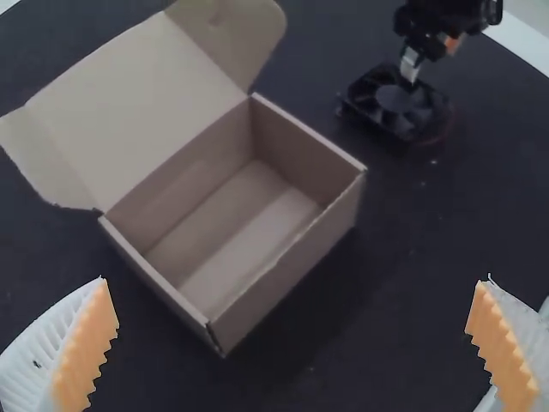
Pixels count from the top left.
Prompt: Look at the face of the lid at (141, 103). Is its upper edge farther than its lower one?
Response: yes

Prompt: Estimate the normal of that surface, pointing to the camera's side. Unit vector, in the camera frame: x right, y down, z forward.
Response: x=0.29, y=-0.26, z=-0.92

